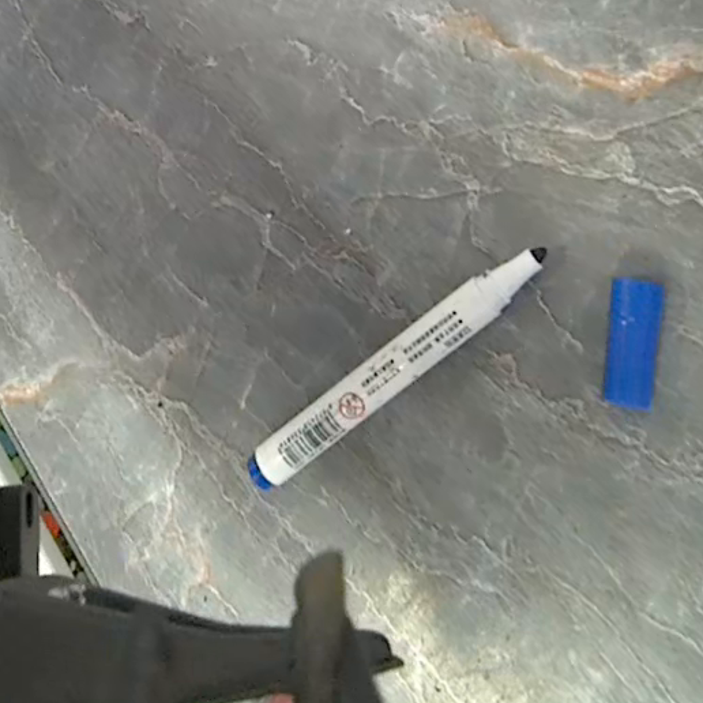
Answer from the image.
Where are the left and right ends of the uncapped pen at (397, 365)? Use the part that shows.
(254, 479) and (542, 251)

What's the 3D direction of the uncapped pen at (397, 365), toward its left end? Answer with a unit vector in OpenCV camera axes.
(-0.74, 0.56, 0.38)

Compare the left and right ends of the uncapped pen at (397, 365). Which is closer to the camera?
The right end

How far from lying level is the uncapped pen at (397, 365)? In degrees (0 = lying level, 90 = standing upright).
3 degrees

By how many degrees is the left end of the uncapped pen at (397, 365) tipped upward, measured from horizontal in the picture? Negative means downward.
-38

